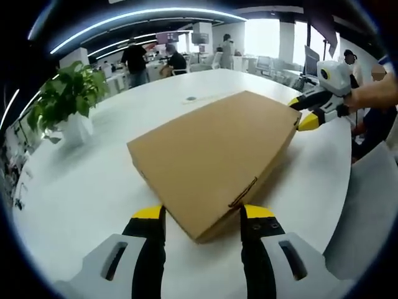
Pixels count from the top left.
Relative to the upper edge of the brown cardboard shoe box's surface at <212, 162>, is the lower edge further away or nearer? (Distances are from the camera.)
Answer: Nearer
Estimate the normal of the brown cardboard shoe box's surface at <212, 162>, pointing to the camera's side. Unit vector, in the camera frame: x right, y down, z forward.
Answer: [-0.06, -0.69, -0.72]
